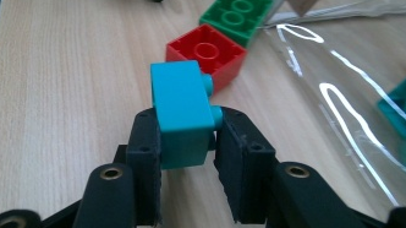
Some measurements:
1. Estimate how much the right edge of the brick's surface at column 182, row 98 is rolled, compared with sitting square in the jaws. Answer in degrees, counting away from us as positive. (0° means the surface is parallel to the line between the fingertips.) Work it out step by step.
Normal (right, down, forward): x=0.10, y=-0.46, z=-0.88
Line between the fingertips: x=0.99, y=0.01, z=0.14
Result: -2
